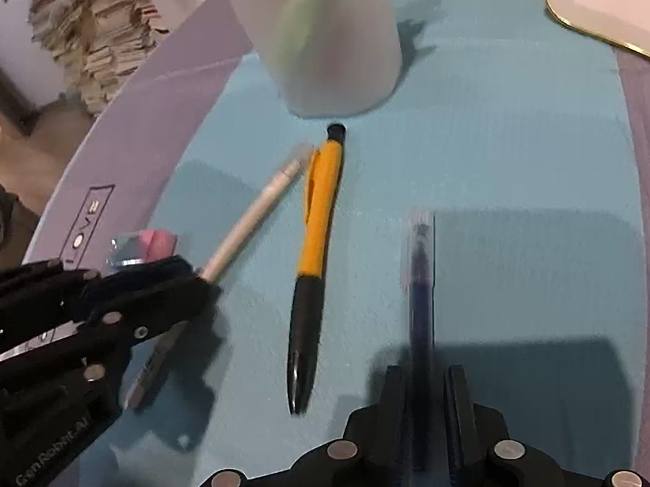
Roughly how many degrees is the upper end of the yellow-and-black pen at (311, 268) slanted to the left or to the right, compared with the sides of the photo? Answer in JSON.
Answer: {"direction": "right", "degrees": 7}
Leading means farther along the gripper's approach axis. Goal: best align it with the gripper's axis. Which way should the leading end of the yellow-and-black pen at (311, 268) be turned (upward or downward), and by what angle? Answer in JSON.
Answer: {"turn": "down", "degrees": 53}
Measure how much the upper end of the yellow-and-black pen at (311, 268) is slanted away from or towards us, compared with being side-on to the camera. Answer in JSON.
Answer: {"direction": "away", "degrees": 27}
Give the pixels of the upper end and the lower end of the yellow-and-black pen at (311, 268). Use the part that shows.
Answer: (334, 122) and (300, 415)
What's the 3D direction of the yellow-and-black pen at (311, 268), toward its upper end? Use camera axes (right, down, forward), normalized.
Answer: [0.10, -0.89, 0.45]
